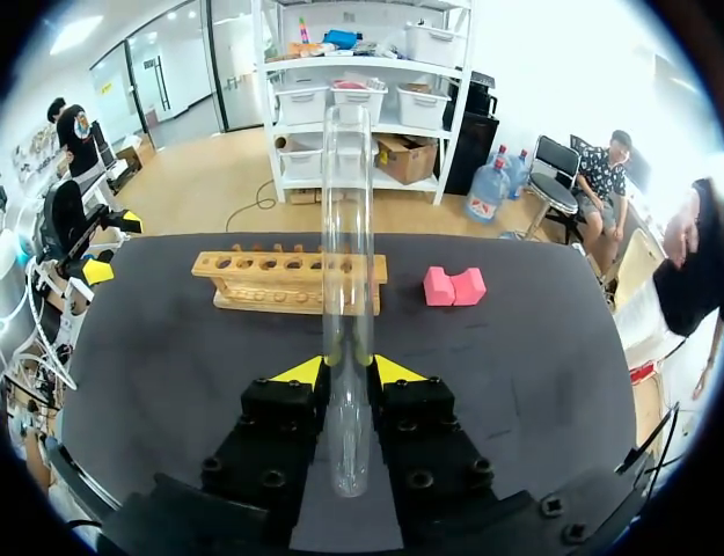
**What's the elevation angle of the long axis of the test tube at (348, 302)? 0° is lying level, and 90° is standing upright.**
34 degrees.

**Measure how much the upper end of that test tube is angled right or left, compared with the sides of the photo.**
0 degrees.

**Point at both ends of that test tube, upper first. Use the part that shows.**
(350, 105) and (350, 496)

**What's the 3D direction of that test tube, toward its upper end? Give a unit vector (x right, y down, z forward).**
[0.00, -1.00, 0.02]

